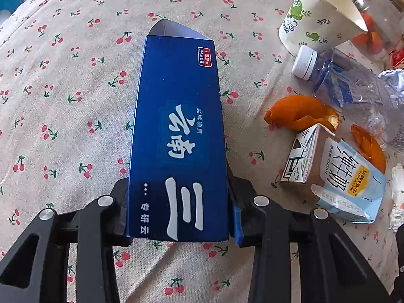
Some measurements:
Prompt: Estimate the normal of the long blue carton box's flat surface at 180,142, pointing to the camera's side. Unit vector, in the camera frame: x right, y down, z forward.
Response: (0.16, -0.18, -0.97)

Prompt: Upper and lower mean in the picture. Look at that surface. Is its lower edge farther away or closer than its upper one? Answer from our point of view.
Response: Closer.

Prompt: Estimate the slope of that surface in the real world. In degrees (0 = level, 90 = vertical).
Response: 0°.

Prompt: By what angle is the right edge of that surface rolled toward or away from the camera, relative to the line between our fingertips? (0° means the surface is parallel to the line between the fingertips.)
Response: Away from the camera by 4°.

